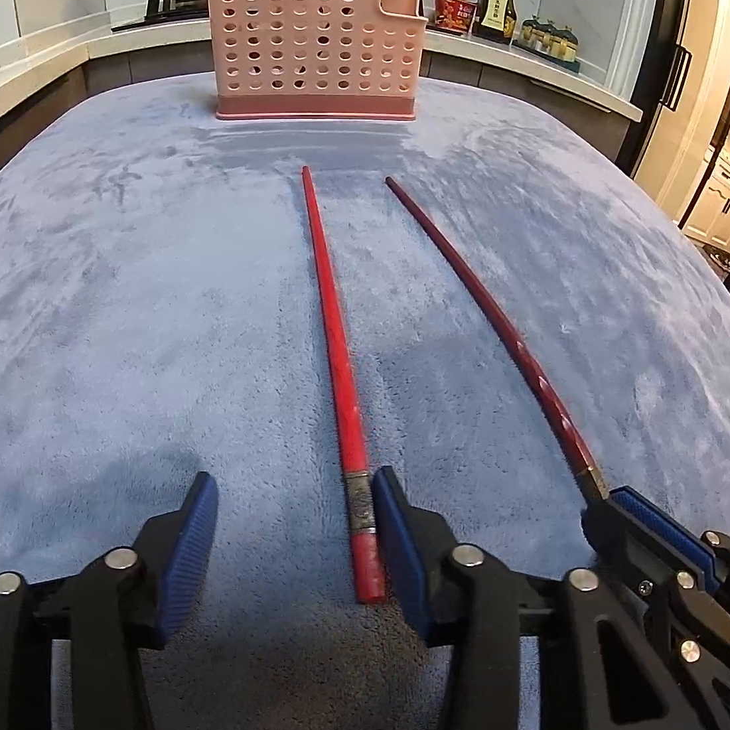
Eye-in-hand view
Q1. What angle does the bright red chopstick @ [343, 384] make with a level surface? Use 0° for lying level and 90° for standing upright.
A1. 0°

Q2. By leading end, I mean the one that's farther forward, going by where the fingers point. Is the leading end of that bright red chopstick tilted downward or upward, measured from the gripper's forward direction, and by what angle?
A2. 39° up

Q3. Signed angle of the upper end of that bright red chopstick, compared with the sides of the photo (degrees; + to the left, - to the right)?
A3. 9

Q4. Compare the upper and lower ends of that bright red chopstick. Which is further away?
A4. upper

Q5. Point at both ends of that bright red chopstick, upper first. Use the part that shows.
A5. [304, 166] and [371, 603]

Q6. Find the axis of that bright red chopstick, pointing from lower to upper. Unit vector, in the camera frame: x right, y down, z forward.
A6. [-0.16, -0.80, 0.58]

